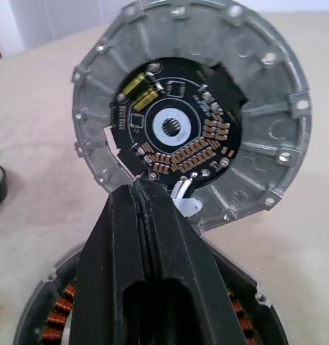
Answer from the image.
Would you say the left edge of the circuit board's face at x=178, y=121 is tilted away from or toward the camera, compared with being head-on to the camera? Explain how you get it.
Normal (right, down, forward): x=-0.29, y=0.41, z=-0.87
Result: away
